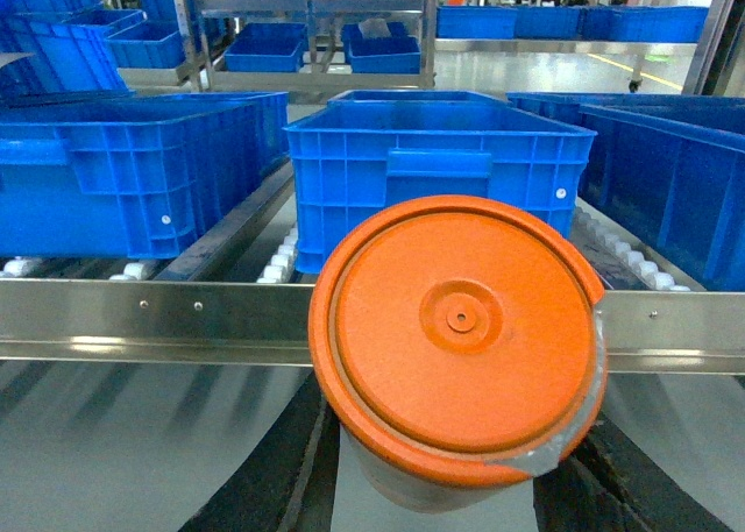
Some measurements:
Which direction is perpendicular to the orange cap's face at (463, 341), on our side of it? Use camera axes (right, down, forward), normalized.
[-0.02, -0.27, -0.96]

